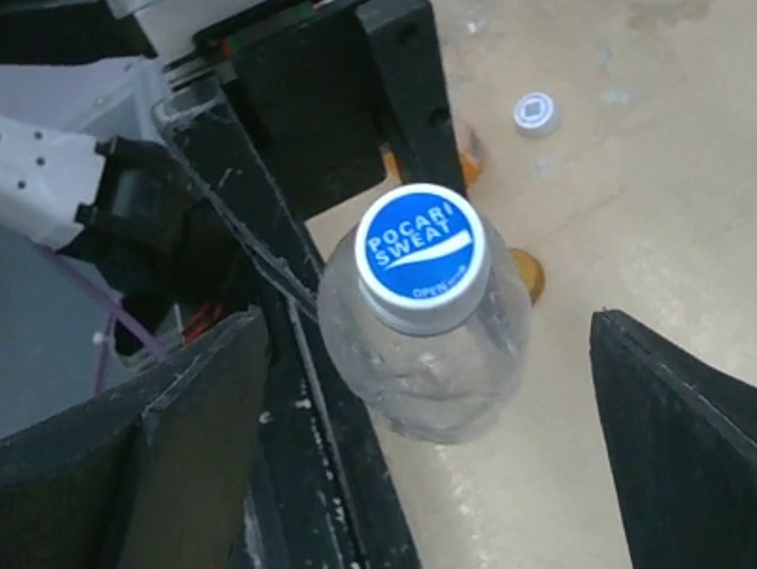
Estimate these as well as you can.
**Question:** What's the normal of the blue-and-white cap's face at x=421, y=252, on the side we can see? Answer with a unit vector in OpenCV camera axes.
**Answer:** [-0.12, -0.21, -0.97]

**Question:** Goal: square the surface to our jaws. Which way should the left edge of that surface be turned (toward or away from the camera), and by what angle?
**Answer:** Turn it 4 deg toward the camera

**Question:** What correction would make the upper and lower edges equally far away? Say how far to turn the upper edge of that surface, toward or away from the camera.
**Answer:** Turn it 14 deg toward the camera

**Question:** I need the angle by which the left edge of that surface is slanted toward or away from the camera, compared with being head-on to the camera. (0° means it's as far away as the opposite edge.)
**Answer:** 4 deg away from the camera

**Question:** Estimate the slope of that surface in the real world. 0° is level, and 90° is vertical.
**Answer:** 24 deg

